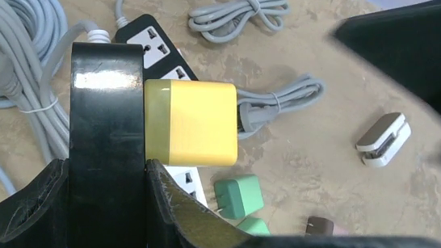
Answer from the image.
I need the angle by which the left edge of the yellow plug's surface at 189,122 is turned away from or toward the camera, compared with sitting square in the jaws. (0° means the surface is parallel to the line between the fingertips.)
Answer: Toward the camera by 1 deg
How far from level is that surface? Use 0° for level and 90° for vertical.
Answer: 23 deg
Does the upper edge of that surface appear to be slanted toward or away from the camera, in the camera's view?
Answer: Away from the camera
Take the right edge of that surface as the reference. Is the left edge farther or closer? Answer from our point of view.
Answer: Closer
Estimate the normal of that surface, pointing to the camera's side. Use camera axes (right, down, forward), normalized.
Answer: x=0.28, y=-0.16, z=-0.95
